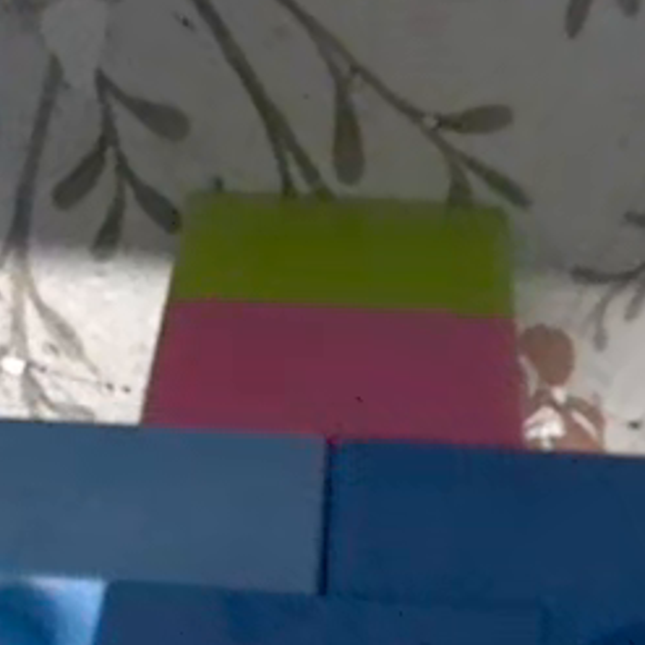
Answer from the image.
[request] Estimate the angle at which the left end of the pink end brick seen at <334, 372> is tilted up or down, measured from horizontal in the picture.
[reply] up by 3°
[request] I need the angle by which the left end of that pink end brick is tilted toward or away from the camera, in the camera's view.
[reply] toward the camera by 1°
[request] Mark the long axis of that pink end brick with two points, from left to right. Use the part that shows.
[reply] <144, 362> and <525, 383>
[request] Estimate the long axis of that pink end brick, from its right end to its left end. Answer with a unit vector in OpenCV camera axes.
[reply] [-1.00, -0.05, -0.01]
